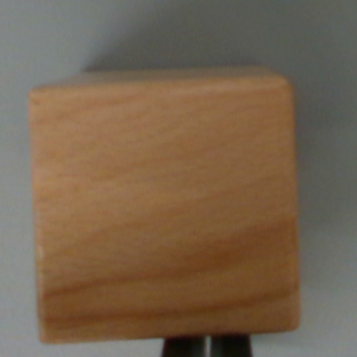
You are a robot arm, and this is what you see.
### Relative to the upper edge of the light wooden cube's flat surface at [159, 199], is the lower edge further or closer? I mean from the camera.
Further

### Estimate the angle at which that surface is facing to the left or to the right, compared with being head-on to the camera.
Left by 3°

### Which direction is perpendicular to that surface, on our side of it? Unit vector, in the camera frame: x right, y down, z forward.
[-0.03, 0.18, -0.98]

